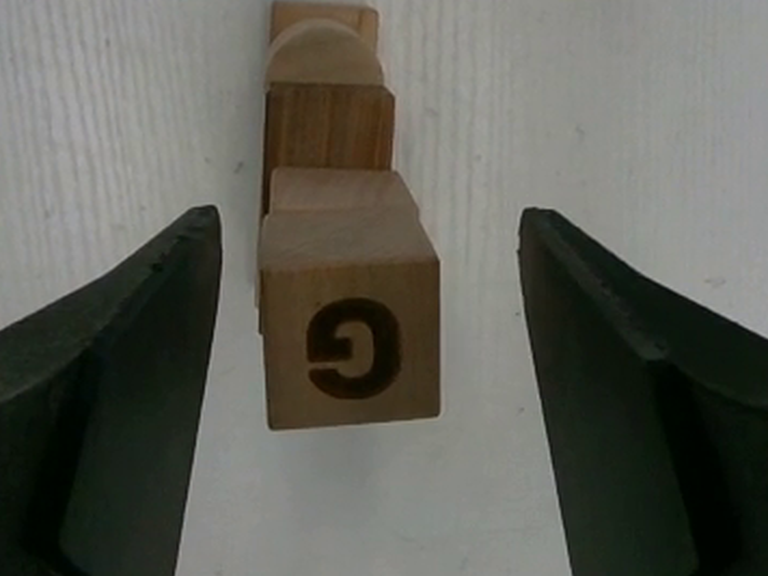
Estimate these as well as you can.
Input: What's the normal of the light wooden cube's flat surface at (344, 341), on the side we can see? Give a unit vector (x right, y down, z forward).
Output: [0.13, 0.31, -0.94]
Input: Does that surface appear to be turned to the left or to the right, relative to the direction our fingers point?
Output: to the right
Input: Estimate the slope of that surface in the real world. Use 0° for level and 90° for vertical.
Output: 4 degrees
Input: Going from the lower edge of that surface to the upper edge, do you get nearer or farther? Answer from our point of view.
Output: nearer
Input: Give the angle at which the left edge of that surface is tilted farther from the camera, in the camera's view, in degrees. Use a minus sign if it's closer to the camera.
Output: -5
